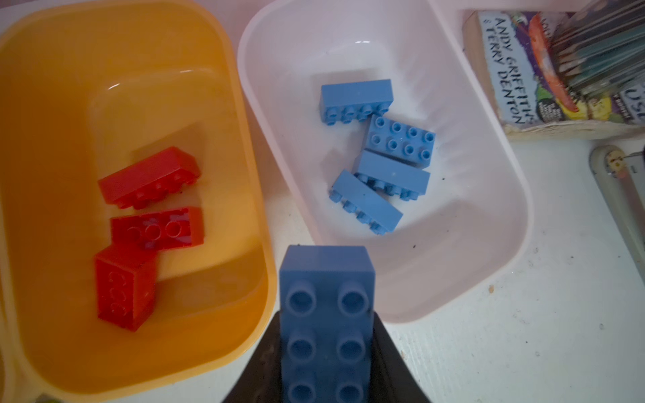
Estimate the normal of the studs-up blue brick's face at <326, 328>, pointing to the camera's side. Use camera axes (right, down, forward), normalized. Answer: (-0.01, 0.15, -0.99)
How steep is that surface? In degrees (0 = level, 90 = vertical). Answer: 13°
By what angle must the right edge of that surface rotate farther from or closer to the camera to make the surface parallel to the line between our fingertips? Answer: Turn it farther from the camera by 1°
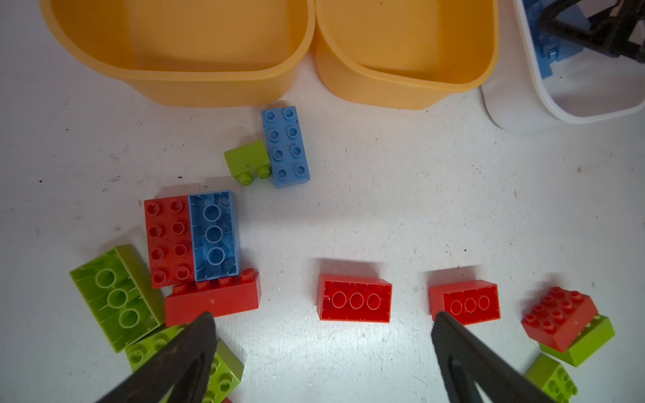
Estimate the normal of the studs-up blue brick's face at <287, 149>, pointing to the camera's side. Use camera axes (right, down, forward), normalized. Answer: (0.19, -0.08, -0.98)
